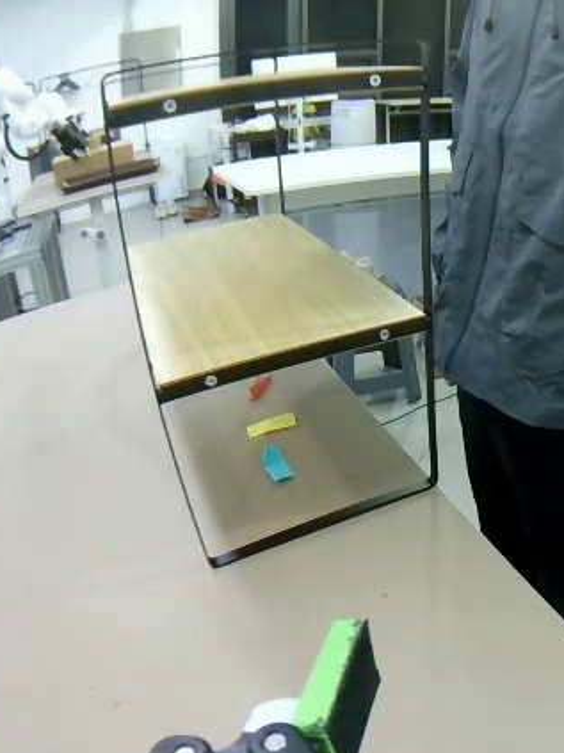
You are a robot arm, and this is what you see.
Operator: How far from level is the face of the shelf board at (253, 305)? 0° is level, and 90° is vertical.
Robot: 0°
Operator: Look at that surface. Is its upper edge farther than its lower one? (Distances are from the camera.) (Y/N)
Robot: Y
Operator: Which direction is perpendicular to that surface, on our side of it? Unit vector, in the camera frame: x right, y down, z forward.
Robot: (-0.14, -0.88, -0.46)
